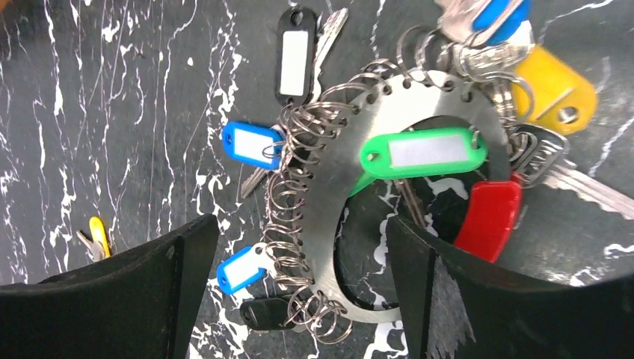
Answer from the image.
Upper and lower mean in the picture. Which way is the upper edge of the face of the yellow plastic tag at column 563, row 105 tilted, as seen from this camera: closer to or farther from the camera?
closer
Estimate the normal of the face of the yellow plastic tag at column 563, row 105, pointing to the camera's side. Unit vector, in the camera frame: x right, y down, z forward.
x=-0.25, y=0.39, z=-0.89
